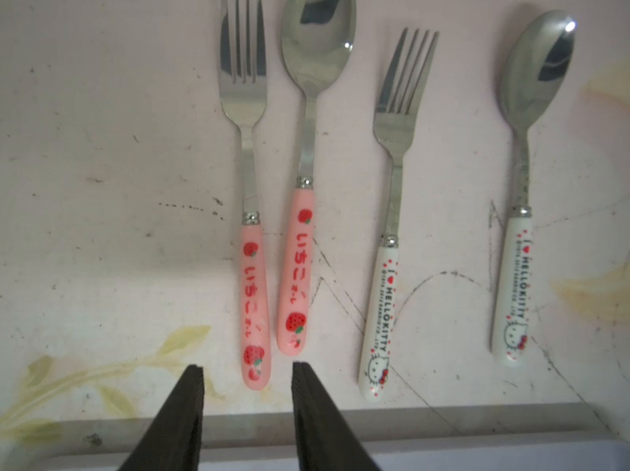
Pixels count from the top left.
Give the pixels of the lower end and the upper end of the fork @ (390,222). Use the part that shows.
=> (372,402) and (409,27)
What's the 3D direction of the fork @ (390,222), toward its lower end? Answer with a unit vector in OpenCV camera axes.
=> (-0.10, 0.99, 0.01)
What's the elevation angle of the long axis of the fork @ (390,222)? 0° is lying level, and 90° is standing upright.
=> 4 degrees
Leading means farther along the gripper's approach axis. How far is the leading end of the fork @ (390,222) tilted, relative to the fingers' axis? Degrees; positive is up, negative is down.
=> 64
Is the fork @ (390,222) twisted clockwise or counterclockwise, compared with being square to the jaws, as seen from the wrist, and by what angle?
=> clockwise by 6 degrees
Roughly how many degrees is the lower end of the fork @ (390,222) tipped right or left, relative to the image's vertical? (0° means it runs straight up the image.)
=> left by 6 degrees
